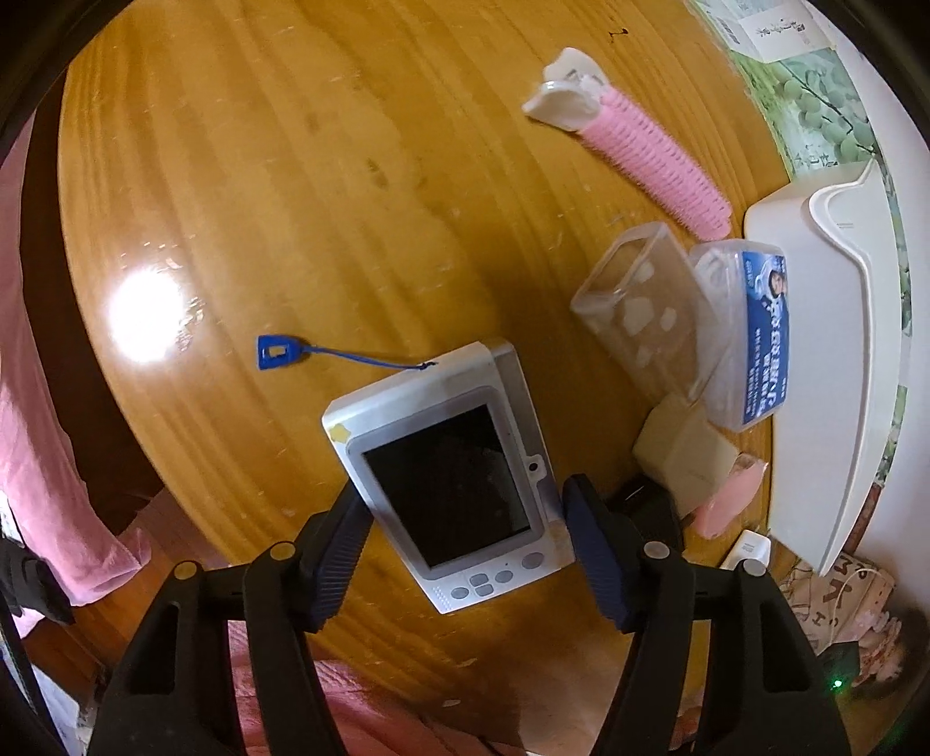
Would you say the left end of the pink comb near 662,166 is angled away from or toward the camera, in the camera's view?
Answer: Toward.
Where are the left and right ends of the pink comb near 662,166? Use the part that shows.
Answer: 591,105 and 725,237
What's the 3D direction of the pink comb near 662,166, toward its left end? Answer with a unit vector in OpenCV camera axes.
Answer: x=-0.86, y=-0.39, z=-0.31
